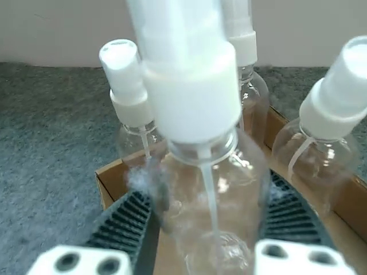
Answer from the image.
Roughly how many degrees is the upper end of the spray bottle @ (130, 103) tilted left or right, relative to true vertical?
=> right by 7°
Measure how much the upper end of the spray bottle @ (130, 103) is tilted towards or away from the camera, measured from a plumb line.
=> away from the camera by 2°
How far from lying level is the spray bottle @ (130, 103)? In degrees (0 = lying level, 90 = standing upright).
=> 82°
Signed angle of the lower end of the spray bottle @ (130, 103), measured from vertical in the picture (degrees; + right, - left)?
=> 13
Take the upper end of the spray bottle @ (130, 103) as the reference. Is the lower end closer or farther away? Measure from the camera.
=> farther away
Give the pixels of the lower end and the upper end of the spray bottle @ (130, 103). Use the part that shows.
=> (143, 161) and (116, 39)
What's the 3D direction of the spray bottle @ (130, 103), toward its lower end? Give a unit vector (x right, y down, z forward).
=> [0.04, 0.73, 0.68]
